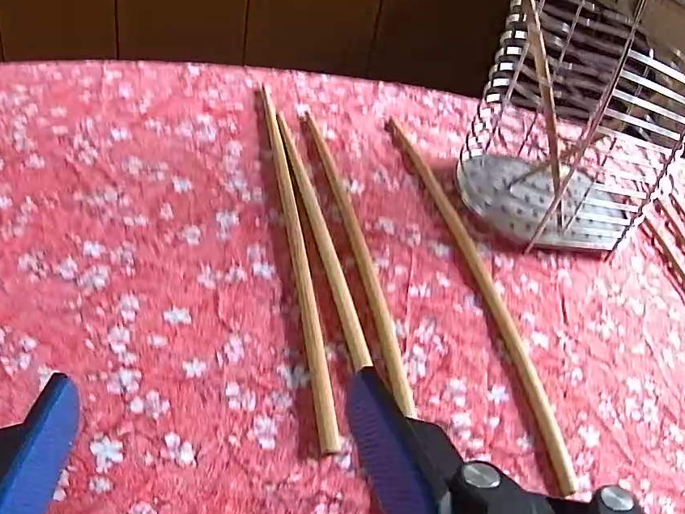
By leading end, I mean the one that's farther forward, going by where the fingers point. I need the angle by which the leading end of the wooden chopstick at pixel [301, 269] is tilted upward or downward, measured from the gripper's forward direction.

Up by 30 degrees.

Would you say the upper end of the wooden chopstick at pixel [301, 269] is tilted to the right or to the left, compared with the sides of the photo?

Left.

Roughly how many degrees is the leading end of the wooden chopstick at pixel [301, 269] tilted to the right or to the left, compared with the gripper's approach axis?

Left by 1 degree.

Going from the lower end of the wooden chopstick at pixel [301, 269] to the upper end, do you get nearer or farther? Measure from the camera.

Farther.

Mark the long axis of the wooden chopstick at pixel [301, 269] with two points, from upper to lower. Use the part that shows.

[263, 86] and [331, 453]

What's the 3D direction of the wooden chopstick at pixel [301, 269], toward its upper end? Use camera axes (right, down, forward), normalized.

[-0.19, -0.72, 0.67]

